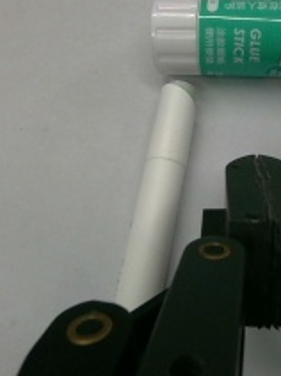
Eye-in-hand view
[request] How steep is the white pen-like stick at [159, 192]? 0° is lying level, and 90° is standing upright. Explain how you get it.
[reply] Ends: upper [183, 82]; lower [134, 310]
Axis, lower to upper (right, down, forward): (0.21, -0.95, 0.24)
Up: (-0.23, -0.30, -0.93)
Result: 1°
